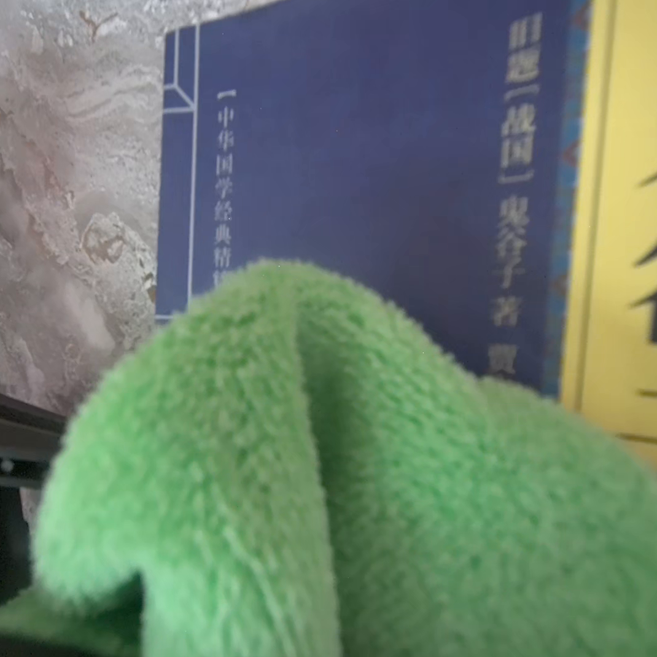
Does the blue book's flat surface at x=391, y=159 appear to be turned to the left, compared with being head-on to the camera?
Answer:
Yes
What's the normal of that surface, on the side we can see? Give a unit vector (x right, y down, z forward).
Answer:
[-0.31, -0.04, -0.95]
